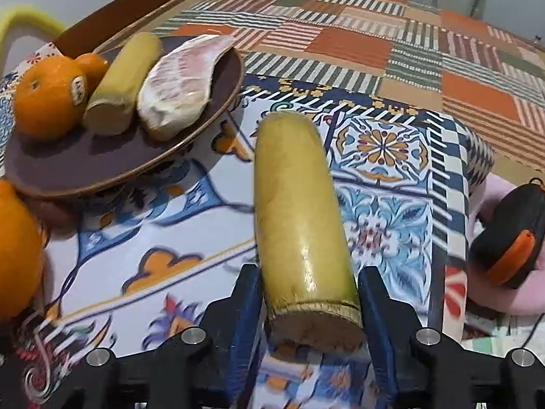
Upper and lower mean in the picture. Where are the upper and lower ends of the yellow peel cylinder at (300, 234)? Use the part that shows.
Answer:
(283, 111) and (319, 356)
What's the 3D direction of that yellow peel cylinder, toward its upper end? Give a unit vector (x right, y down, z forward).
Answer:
[-0.07, -0.79, 0.60]
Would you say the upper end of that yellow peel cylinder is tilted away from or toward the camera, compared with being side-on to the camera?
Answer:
Away
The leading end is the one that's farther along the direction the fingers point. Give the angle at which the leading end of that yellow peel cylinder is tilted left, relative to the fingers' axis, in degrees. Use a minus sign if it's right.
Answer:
10
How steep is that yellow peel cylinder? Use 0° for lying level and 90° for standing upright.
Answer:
0 degrees
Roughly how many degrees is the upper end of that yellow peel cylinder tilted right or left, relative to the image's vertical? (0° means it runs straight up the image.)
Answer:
Left by 8 degrees
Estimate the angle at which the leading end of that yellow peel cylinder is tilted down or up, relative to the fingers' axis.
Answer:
Up by 37 degrees
